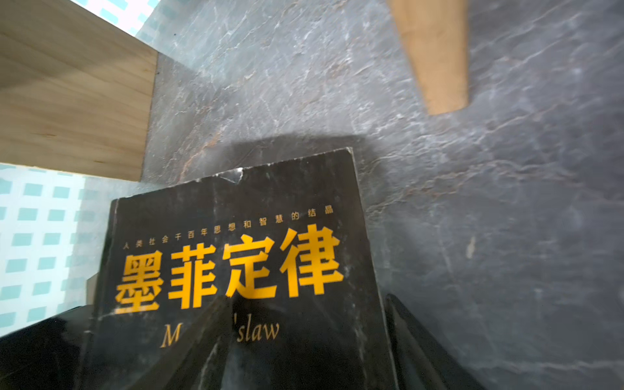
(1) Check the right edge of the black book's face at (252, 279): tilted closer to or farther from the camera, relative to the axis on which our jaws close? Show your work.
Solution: Normal (right, down, forward): (-0.21, -0.28, -0.94)
Line between the fingertips: (1.00, 0.00, 0.03)
Result: closer to the camera
